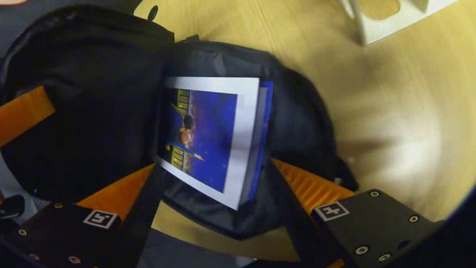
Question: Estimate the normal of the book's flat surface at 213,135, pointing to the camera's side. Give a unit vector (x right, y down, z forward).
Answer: x=-0.58, y=0.17, z=-0.80

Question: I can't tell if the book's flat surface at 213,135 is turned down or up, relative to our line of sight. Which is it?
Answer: Down

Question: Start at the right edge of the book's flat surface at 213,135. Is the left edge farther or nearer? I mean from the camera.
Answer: Farther

